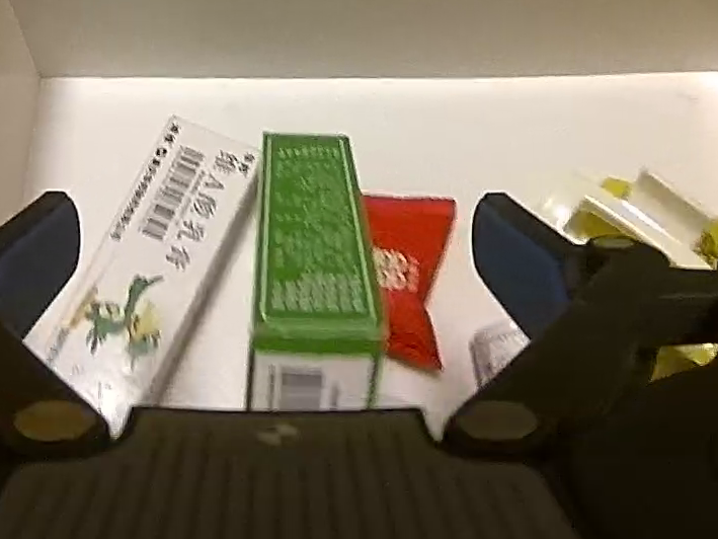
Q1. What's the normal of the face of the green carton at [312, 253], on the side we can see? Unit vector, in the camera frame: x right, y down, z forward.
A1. (0.11, -0.83, -0.54)

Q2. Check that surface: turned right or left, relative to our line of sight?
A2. right

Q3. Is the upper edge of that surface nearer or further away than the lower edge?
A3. further away

